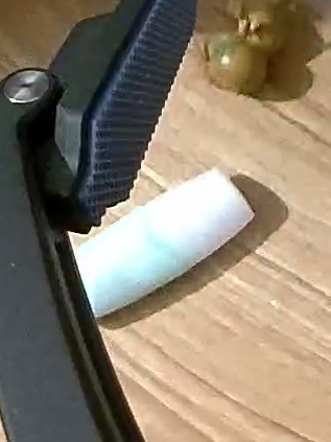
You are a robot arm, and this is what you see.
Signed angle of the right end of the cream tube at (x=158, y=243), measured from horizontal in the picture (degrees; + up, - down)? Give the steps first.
Ends: right (x=237, y=189); left (x=77, y=294)
Result: 33
